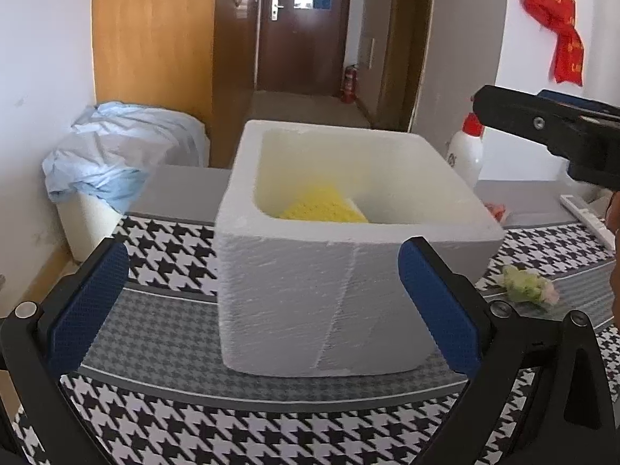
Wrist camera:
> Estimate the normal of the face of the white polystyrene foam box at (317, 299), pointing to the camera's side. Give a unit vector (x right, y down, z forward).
x=0.07, y=0.63, z=-0.78
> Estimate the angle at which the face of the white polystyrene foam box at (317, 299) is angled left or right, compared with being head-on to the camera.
right by 7 deg
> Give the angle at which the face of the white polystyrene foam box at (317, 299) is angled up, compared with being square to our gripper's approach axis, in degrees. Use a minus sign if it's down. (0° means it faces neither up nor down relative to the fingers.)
-8
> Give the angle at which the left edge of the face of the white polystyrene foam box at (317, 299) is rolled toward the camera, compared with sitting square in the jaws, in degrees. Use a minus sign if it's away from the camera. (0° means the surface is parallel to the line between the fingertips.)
-4
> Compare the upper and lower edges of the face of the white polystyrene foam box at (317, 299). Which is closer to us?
upper
